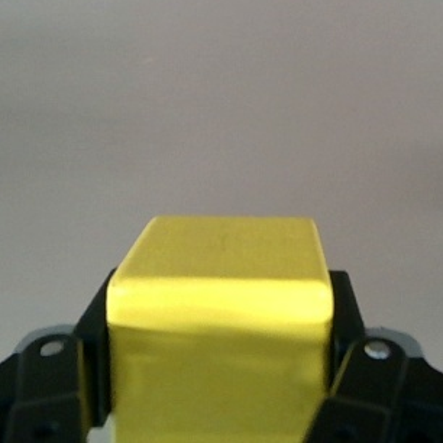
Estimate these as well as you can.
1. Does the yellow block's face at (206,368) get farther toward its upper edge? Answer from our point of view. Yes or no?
no
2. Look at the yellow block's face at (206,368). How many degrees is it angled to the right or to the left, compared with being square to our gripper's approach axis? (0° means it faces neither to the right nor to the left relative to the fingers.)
1° left
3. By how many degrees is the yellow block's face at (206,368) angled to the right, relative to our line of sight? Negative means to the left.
-8
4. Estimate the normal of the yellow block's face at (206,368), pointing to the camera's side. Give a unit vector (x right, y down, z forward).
x=-0.10, y=0.30, z=-0.95
